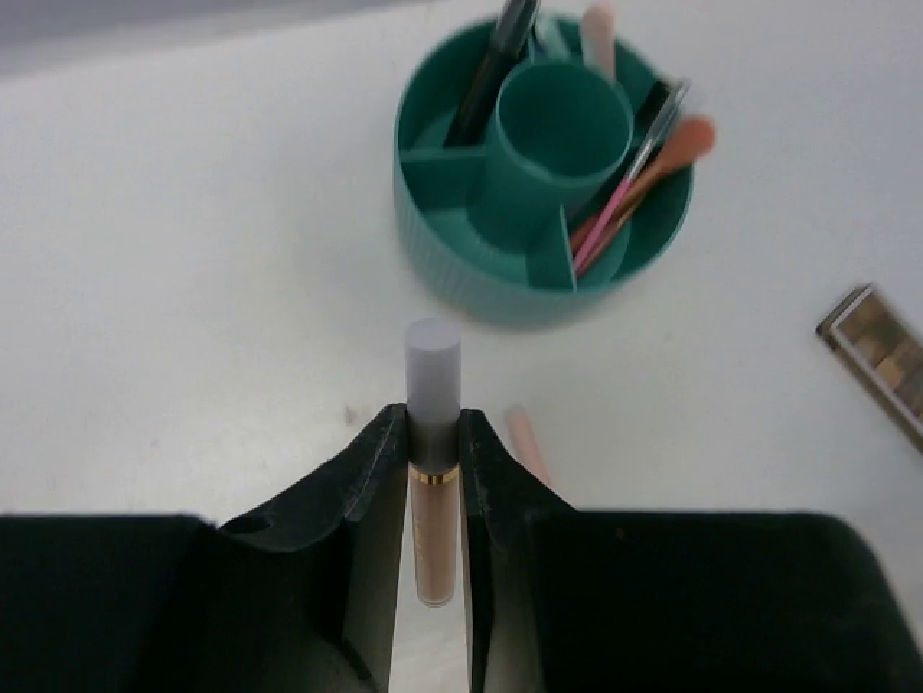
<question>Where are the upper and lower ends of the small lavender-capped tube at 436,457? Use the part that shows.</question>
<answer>434,319 and 438,605</answer>
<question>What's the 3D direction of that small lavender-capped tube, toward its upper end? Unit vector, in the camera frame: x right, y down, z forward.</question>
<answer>[0.01, -0.86, -0.51]</answer>
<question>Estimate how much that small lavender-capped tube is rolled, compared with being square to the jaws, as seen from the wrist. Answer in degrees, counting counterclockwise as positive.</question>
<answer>0</answer>
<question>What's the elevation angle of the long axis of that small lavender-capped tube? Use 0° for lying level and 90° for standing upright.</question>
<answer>41 degrees</answer>
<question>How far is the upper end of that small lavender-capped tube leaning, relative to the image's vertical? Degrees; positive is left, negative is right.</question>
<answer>1</answer>
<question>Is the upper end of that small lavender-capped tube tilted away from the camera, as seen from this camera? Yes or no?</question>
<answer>no</answer>
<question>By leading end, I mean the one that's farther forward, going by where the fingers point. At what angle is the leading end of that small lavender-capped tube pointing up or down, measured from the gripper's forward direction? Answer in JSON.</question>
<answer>{"direction": "up", "degrees": 71}</answer>
